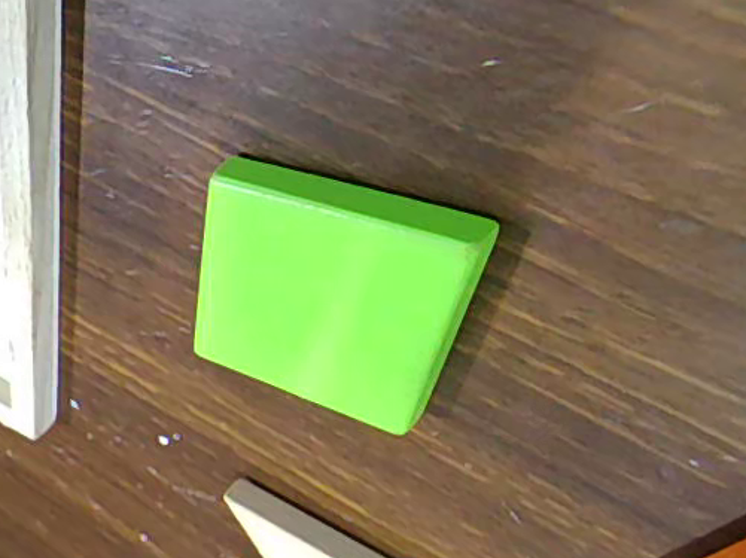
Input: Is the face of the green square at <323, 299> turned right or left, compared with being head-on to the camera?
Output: Left
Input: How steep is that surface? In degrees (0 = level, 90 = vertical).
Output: 1°
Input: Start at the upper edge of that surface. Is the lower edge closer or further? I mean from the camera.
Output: Further
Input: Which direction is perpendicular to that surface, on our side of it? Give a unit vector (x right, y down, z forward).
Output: [-0.41, 0.54, -0.74]
